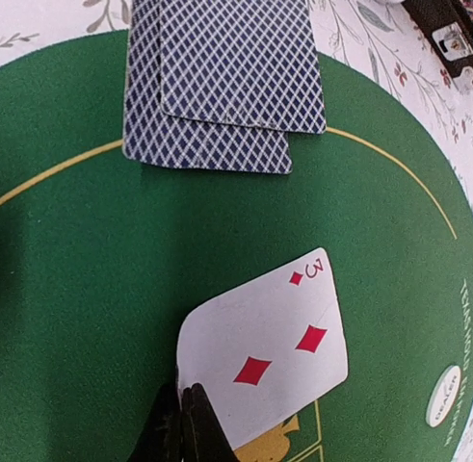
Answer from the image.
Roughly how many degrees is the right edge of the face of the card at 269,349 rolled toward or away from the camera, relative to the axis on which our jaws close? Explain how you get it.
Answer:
Normal (right, down, forward): [0.49, 0.00, -0.87]
Line between the fingertips: [0.98, -0.02, 0.17]
Result: 19° away
